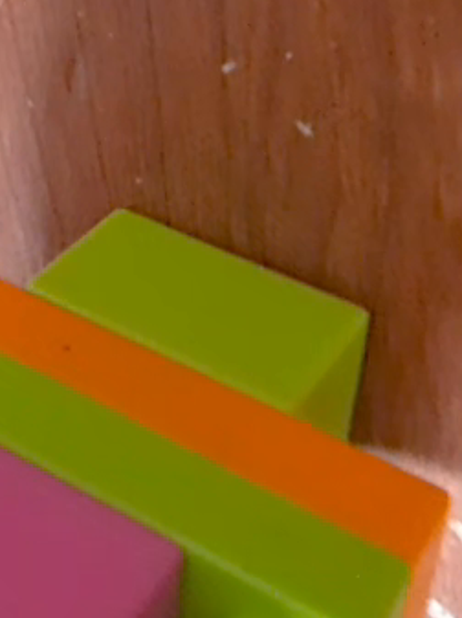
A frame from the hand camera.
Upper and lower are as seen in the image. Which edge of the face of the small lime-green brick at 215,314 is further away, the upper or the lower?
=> the upper edge
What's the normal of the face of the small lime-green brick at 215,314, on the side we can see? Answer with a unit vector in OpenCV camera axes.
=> x=0.06, y=-0.66, z=-0.75
